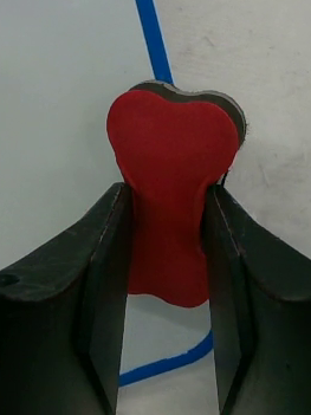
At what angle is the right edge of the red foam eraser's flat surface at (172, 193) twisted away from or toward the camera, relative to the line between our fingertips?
toward by 6 degrees

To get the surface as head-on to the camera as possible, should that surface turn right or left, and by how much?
turn it right by 6 degrees

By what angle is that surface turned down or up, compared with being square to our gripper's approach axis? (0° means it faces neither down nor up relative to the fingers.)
up by 39 degrees

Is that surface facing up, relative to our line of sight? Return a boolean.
false

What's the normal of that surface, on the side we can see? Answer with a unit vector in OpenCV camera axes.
(-0.13, 0.35, -0.93)

